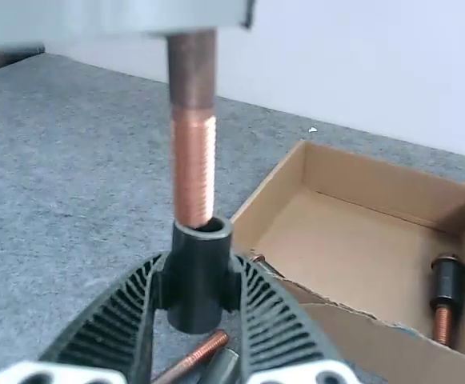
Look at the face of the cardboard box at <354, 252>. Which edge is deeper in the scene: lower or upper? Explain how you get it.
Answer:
Normal (right, down, forward): x=0.03, y=-0.79, z=-0.61
Result: upper
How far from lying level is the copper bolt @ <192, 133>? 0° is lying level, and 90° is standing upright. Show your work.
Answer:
Ends: upper <190, 29>; lower <194, 227>
Axis, lower to upper (right, down, forward): x=0.05, y=-0.82, z=-0.57
Up: x=0.01, y=-0.80, z=-0.60
Result: 87 deg
